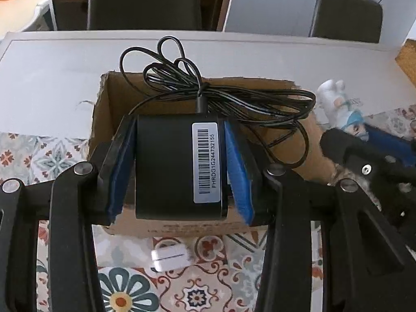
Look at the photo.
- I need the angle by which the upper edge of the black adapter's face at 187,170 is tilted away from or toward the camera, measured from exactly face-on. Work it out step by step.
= Normal (right, down, forward): x=0.06, y=-0.05, z=-1.00
Result: 0°.
